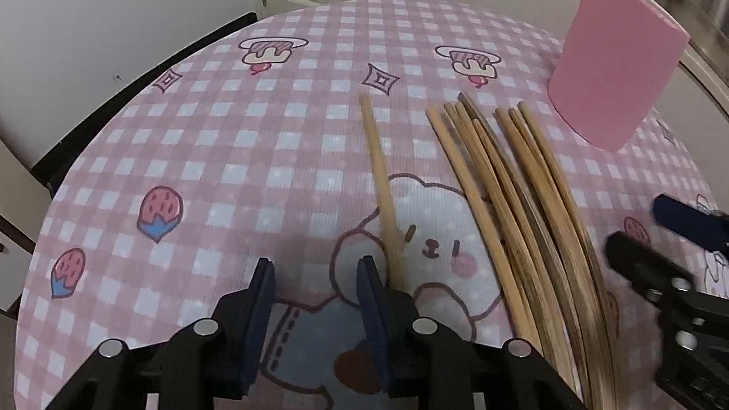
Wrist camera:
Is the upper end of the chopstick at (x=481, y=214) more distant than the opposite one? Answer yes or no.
yes
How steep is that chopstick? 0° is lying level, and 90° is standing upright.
0°
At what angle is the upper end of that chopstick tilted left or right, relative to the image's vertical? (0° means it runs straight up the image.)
left by 23°
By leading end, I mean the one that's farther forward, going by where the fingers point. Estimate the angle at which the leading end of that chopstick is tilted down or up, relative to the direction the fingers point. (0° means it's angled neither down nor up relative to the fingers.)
up by 40°
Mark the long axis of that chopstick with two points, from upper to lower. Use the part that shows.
(x=429, y=108) and (x=520, y=324)
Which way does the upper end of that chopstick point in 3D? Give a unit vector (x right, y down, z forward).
(-0.23, -0.84, 0.49)
